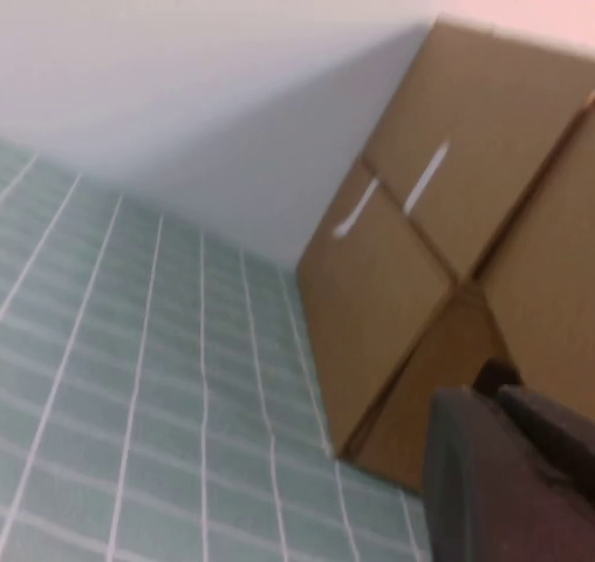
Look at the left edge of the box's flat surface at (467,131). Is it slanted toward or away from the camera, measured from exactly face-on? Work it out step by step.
Normal (right, down, forward): [-0.88, -0.40, -0.26]
Result: away from the camera
